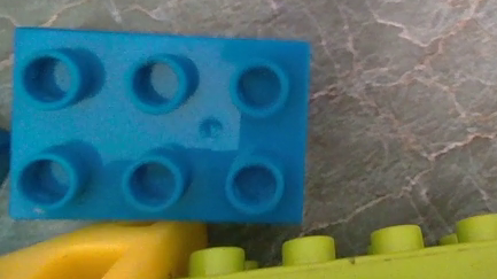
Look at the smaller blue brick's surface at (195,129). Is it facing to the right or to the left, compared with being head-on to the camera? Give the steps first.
Normal (right, down, forward): (-0.11, 0.18, -0.98)
Result: Left
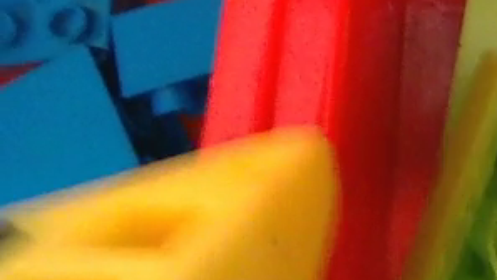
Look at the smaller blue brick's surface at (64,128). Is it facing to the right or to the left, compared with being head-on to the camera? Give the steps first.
Normal (right, down, forward): (-0.30, -0.03, -0.95)
Result: Left
